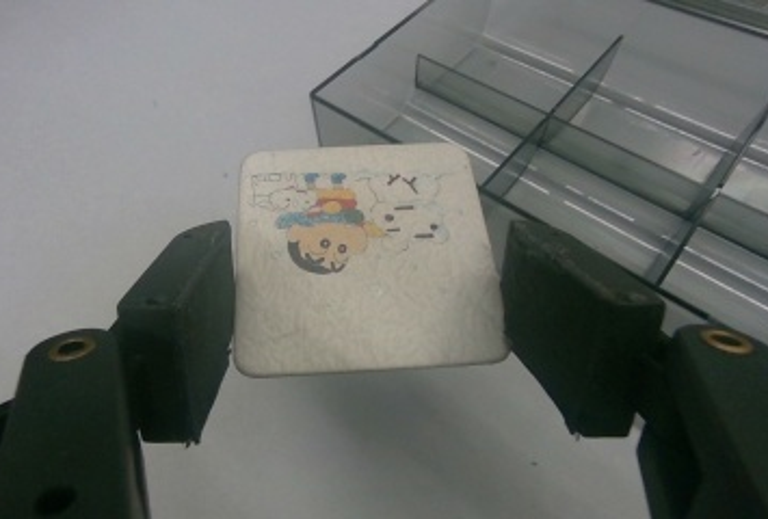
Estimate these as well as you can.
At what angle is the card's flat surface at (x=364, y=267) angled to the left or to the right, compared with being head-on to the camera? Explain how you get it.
Normal (right, down, forward): [0.09, -0.38, -0.92]
Result: to the right by 3°
